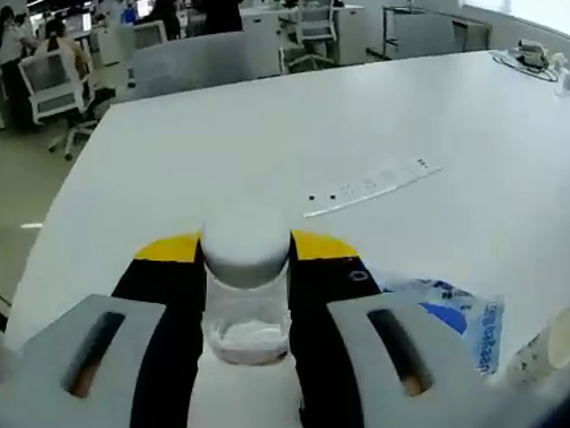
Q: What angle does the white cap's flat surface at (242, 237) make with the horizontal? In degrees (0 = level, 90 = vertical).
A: 4 degrees
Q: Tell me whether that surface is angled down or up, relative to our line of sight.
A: up
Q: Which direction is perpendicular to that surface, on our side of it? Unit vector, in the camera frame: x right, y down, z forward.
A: [0.00, -0.63, -0.78]
